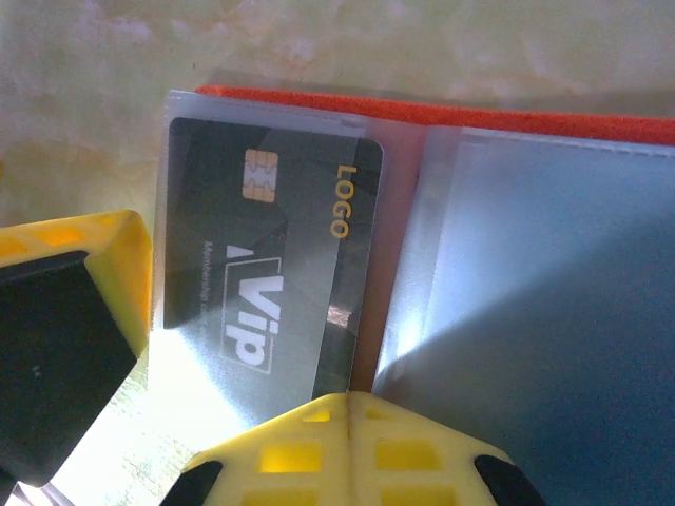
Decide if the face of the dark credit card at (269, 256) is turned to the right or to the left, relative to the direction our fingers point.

To the left.

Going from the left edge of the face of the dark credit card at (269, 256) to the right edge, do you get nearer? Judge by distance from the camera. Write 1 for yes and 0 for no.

1

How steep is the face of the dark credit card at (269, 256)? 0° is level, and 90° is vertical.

6 degrees.

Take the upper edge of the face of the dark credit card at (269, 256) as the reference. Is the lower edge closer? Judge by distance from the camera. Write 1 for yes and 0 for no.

0

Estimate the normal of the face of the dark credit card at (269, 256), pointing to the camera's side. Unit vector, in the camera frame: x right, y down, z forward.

(-0.39, 0.16, -0.91)

